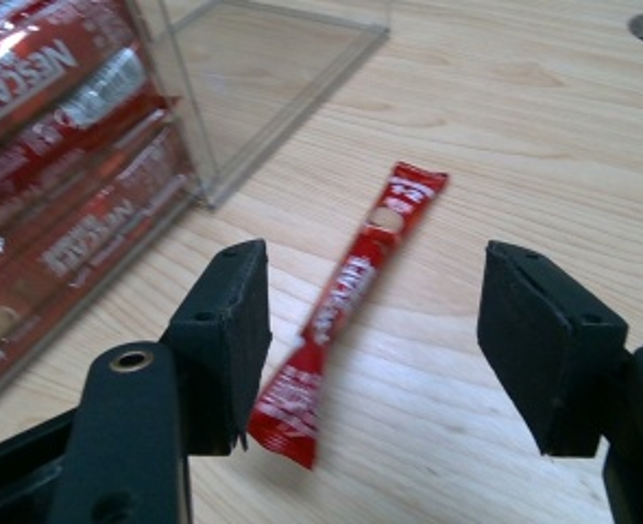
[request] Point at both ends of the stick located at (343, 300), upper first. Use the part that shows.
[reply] (424, 162) and (258, 443)
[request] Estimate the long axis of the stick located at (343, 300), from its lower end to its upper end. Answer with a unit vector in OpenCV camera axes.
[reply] [0.45, -0.66, 0.60]
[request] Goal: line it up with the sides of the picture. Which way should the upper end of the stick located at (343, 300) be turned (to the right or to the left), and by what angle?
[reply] Turn it to the left by 31°.
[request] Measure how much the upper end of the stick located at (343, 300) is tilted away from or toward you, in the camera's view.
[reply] Away from me by 39°.
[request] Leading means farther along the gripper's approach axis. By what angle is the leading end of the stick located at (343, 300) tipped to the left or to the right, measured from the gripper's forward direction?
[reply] To the right by 29°.
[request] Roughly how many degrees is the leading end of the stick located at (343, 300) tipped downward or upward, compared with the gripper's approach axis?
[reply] Upward by 30°.
